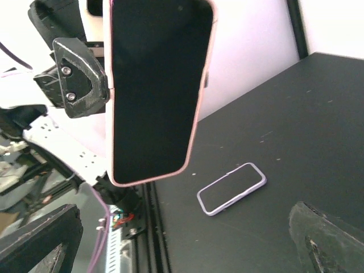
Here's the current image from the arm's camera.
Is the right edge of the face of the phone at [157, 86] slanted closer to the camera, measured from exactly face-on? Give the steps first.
Normal (right, down, forward): [0.31, 0.46, -0.83]
Result: no
